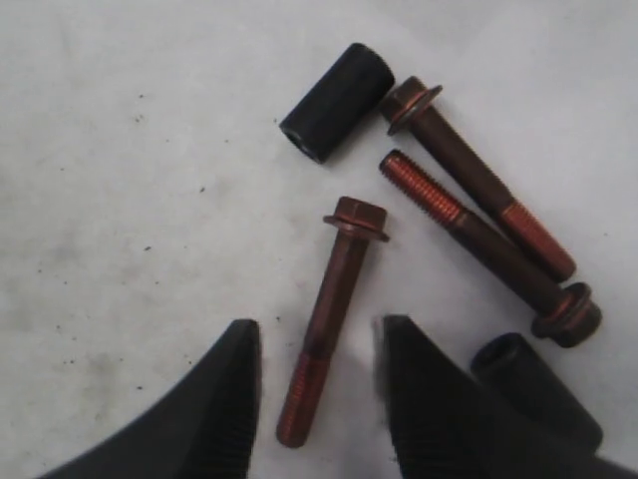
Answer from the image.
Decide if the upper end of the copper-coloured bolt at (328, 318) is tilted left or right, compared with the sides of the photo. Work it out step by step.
Ends: upper (365, 202); lower (288, 447)
Result: right
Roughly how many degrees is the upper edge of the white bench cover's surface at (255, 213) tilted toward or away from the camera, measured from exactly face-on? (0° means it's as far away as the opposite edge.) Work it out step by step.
Normal (right, down, forward): (-0.02, -0.04, -1.00)
Result: away by 5 degrees
